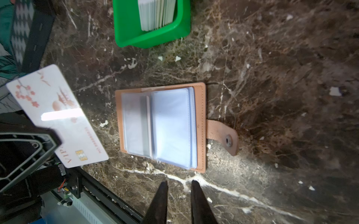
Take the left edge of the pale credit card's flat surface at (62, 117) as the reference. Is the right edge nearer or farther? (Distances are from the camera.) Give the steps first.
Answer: Normal (right, down, forward): (-0.08, 0.34, -0.94)
Result: Nearer.
